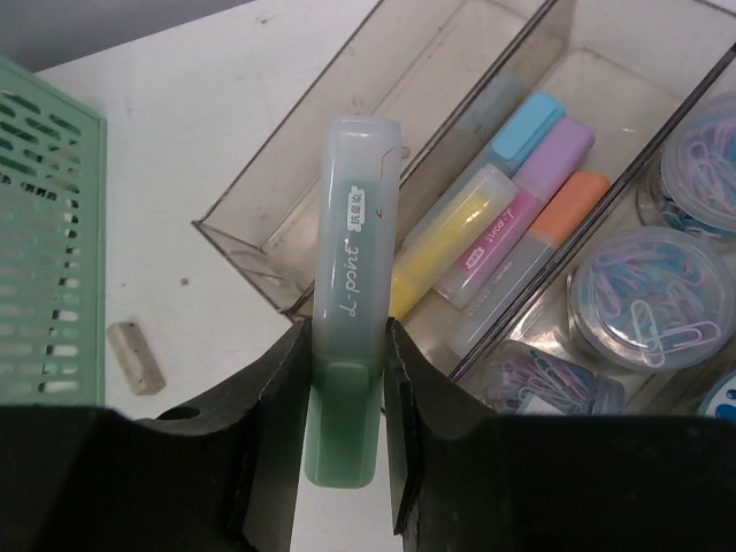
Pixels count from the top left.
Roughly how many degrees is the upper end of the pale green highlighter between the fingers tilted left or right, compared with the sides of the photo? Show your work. Ends: upper (367,117); lower (337,487)
Result: Right by 5 degrees
